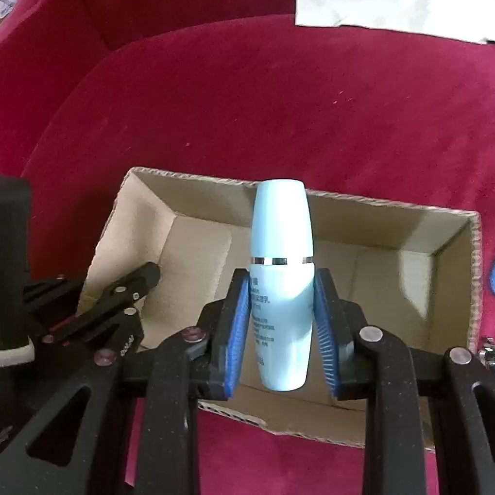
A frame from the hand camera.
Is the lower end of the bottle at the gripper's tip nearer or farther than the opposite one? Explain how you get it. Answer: Ends: lower <282, 391>; upper <280, 179>
Axis, upper to lower (right, down, forward): [0.01, 1.00, 0.08]
Result: Farther
